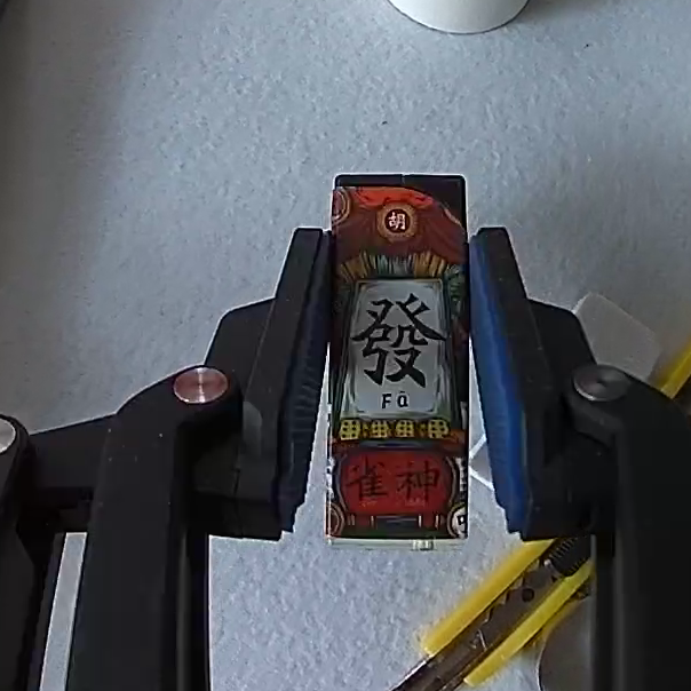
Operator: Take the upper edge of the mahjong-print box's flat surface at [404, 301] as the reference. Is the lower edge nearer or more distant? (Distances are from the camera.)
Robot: nearer
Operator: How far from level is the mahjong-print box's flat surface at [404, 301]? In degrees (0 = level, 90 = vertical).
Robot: 8 degrees
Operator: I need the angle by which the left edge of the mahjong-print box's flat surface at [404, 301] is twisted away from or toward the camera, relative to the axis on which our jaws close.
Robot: toward the camera by 3 degrees
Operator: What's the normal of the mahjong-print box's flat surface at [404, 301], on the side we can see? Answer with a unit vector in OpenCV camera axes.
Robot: x=-0.01, y=-0.28, z=-0.96
